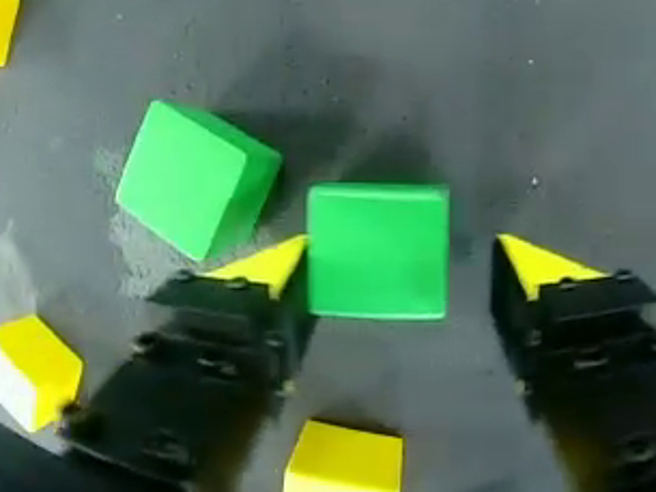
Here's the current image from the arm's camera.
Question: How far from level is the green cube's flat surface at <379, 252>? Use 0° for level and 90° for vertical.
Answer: 1°

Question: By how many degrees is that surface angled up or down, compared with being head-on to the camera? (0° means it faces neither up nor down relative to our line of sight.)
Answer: down by 13°

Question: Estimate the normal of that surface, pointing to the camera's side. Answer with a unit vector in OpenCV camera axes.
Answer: (-0.21, 0.20, -0.96)

